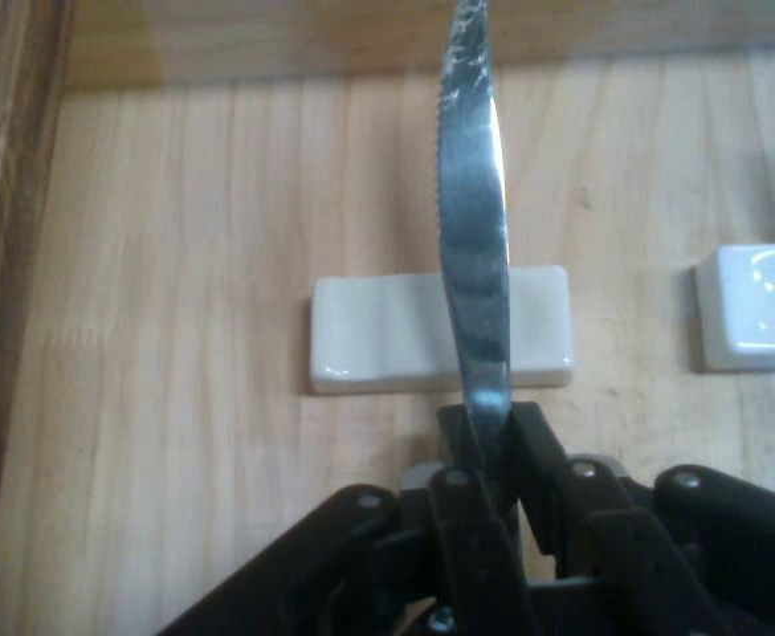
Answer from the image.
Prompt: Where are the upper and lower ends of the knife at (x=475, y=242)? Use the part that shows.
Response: (x=457, y=1) and (x=494, y=471)

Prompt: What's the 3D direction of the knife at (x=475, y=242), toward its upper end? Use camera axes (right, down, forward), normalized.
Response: (-0.10, -0.98, -0.15)

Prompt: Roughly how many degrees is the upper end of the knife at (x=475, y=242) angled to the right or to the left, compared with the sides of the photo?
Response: 5° to the left.

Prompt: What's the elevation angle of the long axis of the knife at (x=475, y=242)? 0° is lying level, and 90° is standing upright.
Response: 27°.

